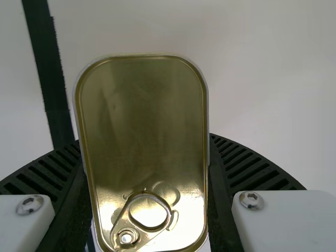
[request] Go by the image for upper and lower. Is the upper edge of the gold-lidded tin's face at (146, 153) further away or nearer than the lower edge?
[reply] nearer
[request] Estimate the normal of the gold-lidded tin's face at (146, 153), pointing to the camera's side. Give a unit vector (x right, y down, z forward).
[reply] (0.09, 0.11, -0.99)
